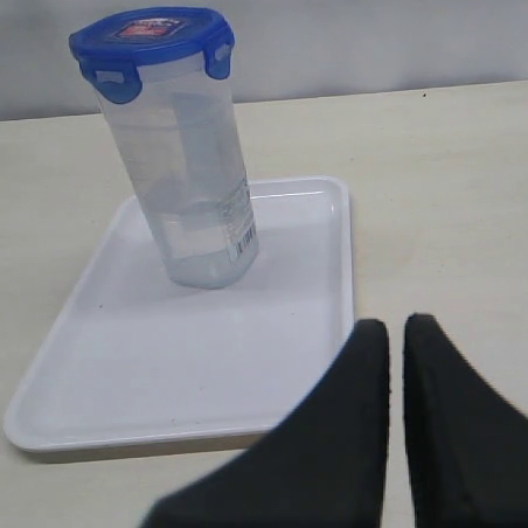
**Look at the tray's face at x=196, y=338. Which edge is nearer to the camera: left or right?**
the right edge

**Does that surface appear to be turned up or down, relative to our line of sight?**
up

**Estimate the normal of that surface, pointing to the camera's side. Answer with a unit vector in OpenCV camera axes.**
(-0.15, -0.78, -0.61)

